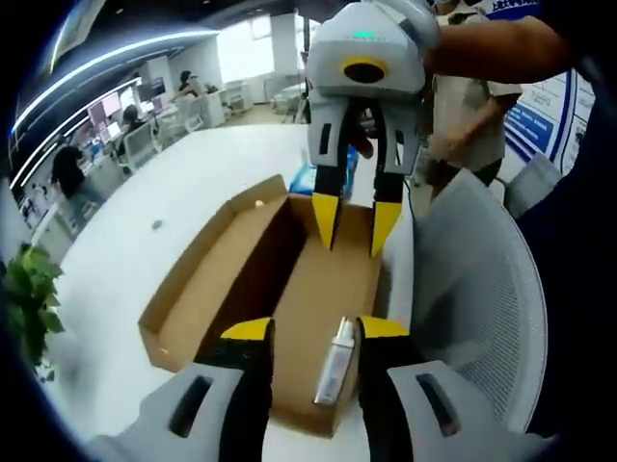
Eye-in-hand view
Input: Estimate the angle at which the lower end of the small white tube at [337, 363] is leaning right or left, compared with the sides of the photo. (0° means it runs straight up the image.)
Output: Left by 17 degrees.
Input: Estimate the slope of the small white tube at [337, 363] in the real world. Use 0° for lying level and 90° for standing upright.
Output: 1 degree.
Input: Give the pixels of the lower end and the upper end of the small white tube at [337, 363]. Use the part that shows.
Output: [323, 405] and [349, 318]
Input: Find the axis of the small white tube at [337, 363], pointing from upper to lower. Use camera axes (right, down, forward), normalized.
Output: (-0.31, 0.71, -0.63)
